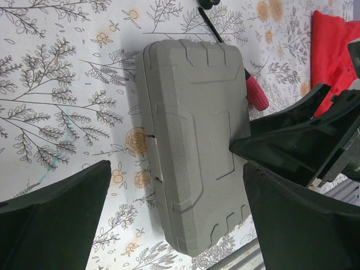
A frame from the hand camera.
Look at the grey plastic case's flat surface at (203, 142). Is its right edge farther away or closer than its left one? Farther away.
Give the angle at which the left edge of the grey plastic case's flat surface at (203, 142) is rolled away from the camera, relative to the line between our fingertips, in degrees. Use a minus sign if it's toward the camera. -36
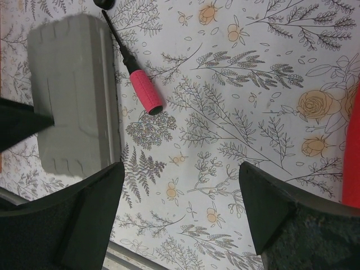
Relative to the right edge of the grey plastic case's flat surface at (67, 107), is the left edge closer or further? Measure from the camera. Further.
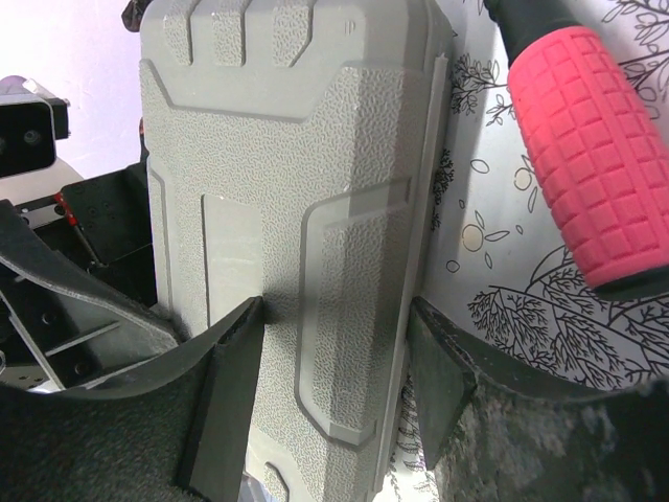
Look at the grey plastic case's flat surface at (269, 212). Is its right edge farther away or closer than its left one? Closer.
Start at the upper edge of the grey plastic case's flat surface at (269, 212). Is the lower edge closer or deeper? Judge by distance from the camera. Deeper.
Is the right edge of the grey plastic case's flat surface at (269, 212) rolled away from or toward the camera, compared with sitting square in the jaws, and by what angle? Toward the camera by 36°.
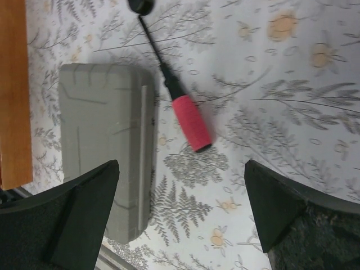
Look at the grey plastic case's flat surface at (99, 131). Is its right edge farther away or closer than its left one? Closer.
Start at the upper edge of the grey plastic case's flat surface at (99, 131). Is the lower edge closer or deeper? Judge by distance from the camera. Deeper.
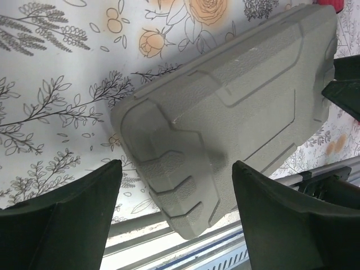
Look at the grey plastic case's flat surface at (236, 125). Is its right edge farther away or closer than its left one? Farther away.
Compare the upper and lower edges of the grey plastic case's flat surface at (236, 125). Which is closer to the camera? The upper edge.
